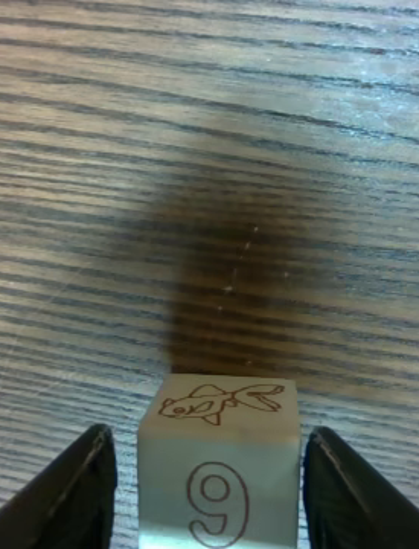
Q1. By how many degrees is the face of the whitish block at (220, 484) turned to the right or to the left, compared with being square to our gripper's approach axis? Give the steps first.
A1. Normal (right, down, forward): (-0.14, 0.01, -0.99)
Fingers: (0.00, -0.42, 0.91)
Result: To the left by 9°.

